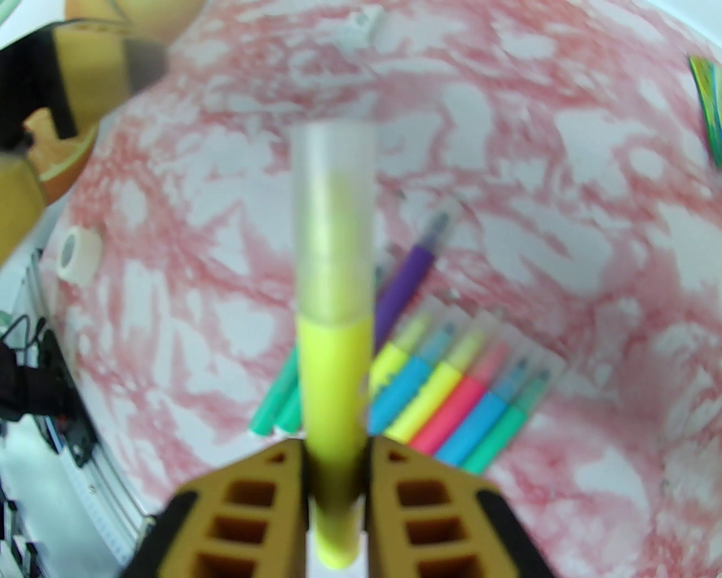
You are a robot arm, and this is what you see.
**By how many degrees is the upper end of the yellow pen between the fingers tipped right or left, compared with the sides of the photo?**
0 degrees

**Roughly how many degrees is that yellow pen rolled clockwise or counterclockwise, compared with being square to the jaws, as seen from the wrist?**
0 degrees

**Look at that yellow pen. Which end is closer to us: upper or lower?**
upper

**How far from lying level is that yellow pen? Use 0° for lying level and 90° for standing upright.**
28 degrees

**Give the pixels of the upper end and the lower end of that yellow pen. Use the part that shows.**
<334, 121> and <337, 568>

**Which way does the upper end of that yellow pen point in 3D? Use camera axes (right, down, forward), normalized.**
(0.01, -0.96, -0.30)

